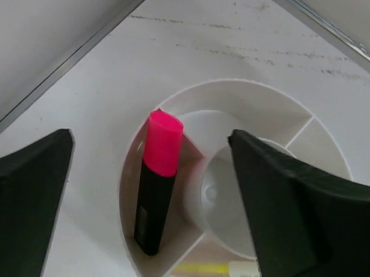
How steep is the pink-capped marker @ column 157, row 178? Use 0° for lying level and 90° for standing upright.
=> 28°
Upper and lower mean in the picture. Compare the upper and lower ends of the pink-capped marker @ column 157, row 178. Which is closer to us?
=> The upper end
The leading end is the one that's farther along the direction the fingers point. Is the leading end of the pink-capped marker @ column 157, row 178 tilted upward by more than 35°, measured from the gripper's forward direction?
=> Yes
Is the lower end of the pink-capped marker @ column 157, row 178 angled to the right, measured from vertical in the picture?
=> No
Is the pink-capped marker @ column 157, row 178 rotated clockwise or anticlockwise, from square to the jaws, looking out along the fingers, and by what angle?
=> Clockwise by 11°
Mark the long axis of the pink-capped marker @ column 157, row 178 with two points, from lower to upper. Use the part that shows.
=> column 146, row 254 and column 168, row 110
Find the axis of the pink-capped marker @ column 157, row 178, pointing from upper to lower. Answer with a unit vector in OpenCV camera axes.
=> (-0.16, 0.94, 0.30)
